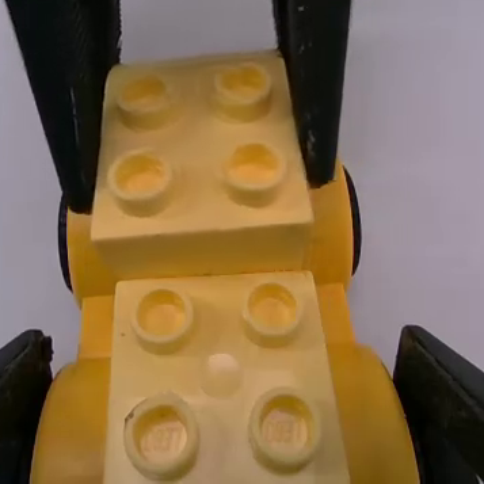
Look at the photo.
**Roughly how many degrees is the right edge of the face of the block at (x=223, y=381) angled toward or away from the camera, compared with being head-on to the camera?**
toward by 5°

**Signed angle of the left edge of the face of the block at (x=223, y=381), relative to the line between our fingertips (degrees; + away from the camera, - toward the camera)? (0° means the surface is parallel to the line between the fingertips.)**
4

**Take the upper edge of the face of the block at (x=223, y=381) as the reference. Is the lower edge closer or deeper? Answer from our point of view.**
closer

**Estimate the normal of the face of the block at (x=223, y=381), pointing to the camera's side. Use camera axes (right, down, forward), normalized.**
x=-0.05, y=-0.54, z=-0.84

